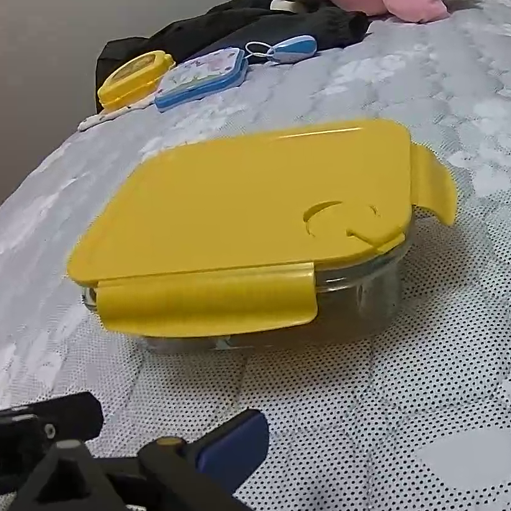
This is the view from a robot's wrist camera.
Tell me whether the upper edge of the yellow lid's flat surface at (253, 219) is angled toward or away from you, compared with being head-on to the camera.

Away.

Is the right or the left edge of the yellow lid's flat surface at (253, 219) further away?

Left.

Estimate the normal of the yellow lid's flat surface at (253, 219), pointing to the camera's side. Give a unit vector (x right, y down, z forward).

(-0.28, -0.76, -0.58)

